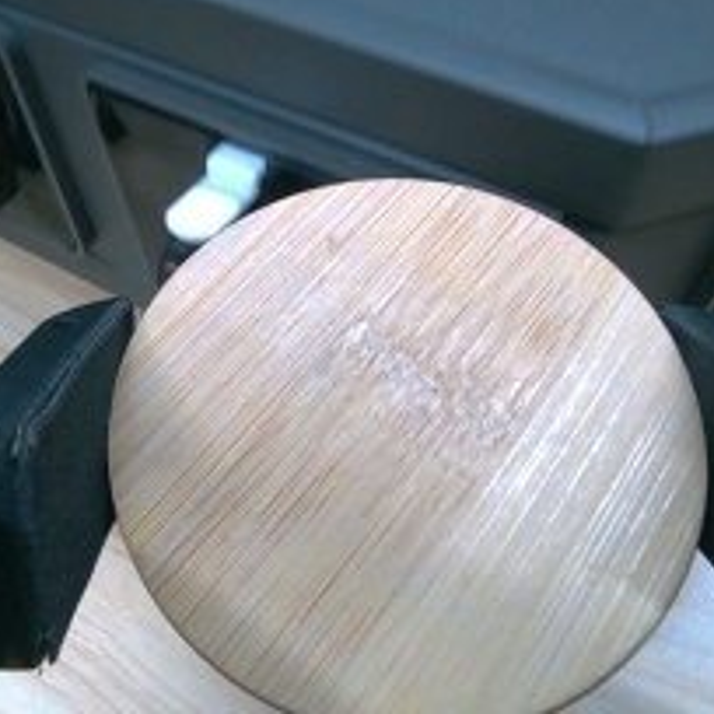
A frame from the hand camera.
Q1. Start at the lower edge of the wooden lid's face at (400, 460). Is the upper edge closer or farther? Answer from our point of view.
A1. Farther

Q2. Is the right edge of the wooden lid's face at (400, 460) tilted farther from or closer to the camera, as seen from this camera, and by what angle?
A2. 4° farther

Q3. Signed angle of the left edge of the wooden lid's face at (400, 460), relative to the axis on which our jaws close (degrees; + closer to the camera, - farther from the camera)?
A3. -2

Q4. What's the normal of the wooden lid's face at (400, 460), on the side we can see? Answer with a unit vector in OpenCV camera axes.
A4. [0.02, -0.31, -0.95]

